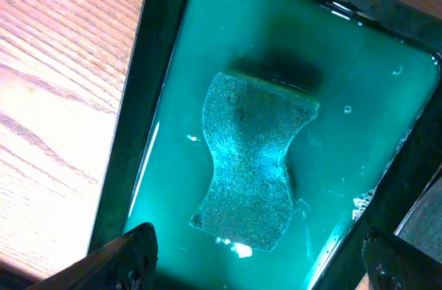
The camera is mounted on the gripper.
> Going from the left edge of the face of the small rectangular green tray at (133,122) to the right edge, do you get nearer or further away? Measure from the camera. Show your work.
Normal (right, down, forward): x=0.88, y=0.40, z=-0.23
Result: Further away
